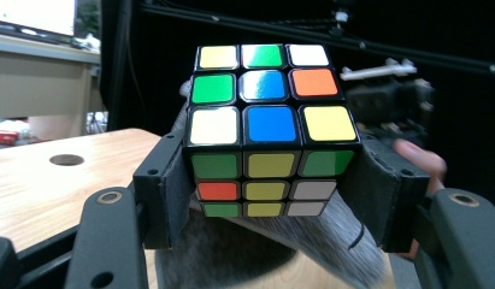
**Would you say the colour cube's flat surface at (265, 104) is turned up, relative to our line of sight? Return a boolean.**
True

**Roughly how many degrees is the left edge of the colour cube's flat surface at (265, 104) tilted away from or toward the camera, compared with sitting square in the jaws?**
Away from the camera by 3°.

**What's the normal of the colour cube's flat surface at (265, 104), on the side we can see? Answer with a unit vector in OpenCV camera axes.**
(-0.02, -0.54, -0.84)

